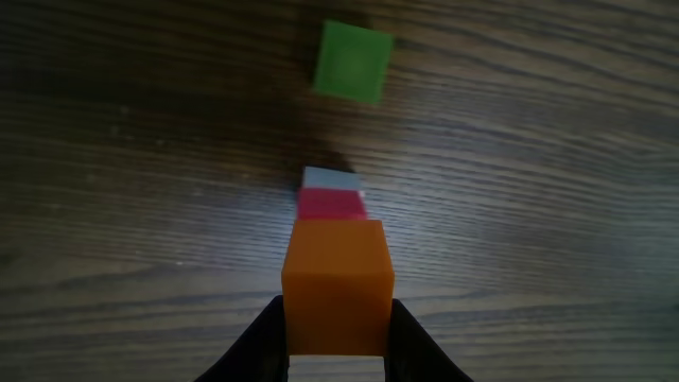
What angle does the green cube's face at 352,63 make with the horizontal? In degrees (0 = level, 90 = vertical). 0°
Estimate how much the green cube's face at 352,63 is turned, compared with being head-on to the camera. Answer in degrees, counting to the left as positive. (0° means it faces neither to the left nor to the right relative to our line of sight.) -7
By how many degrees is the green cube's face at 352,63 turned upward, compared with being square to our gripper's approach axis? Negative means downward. 8
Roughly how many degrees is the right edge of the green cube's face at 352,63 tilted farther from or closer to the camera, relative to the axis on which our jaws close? farther from the camera by 8°
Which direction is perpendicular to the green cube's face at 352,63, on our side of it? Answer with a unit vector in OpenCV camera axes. [0.09, 0.32, -0.94]
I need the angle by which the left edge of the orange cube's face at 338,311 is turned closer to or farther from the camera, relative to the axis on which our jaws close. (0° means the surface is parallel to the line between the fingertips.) closer to the camera by 3°
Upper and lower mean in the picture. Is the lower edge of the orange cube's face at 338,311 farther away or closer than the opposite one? farther away
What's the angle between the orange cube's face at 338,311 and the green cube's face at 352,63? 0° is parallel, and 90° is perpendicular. 4°
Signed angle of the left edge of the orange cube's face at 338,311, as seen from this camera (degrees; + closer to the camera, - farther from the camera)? 1
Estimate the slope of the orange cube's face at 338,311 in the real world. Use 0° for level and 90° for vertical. 4°
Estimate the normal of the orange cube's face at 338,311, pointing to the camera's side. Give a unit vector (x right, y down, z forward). [0.02, 0.30, -0.95]
